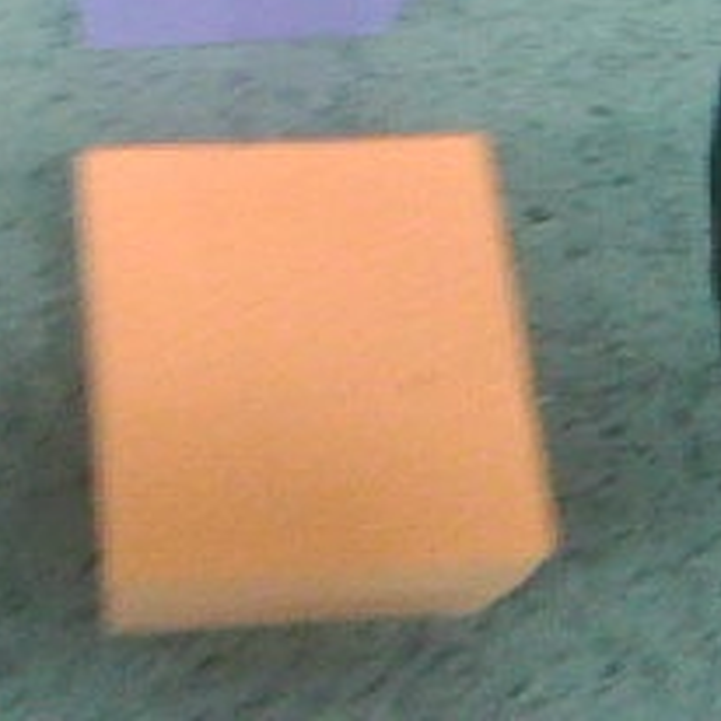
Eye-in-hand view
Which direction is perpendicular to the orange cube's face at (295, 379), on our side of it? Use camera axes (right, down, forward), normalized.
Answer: x=0.13, y=-0.23, z=-0.96
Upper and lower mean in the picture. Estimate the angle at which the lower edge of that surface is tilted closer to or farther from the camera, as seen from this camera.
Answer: 13° closer.
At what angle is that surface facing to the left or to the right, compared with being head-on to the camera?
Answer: 5° right.
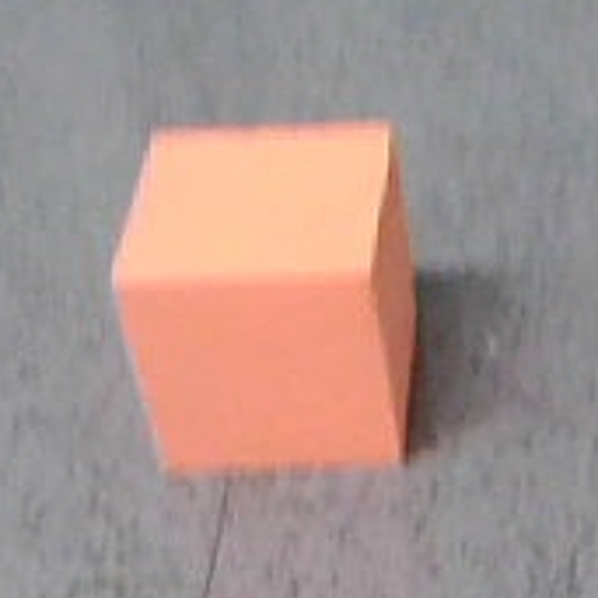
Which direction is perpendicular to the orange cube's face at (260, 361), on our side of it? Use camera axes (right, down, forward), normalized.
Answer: x=-0.08, y=0.63, z=-0.77
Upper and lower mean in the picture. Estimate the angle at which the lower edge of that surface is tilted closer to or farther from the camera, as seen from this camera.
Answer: 42° farther.
